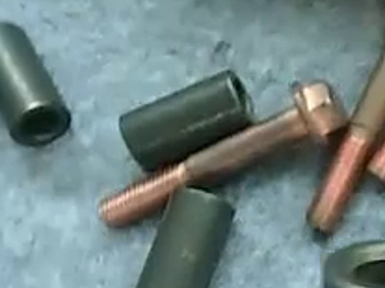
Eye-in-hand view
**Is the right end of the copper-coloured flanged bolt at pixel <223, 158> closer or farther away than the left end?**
closer

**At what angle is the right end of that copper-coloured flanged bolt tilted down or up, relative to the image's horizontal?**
26 degrees up

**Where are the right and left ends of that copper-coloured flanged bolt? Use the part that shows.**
<340, 102> and <101, 217>

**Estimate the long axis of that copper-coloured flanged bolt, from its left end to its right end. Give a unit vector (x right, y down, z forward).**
x=0.84, y=-0.43, z=-0.33

